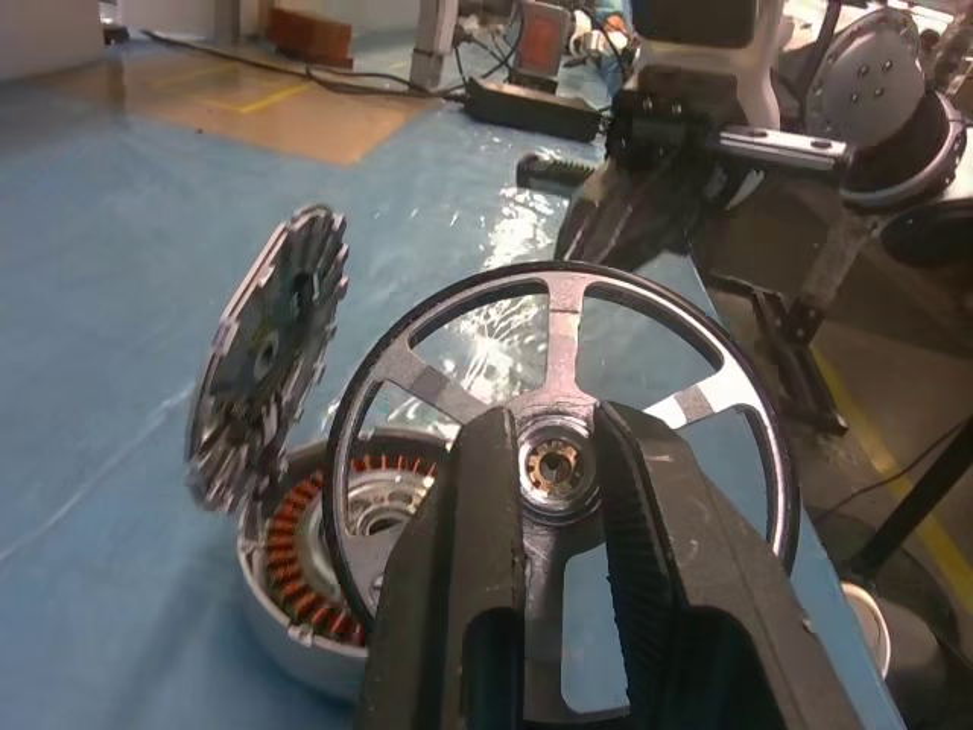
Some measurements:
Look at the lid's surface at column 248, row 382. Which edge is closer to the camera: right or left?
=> left
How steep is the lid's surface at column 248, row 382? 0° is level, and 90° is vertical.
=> 87 degrees
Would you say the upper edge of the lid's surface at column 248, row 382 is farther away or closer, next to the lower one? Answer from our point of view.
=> closer
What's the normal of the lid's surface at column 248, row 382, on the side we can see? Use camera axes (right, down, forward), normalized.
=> (0.95, 0.31, 0.00)
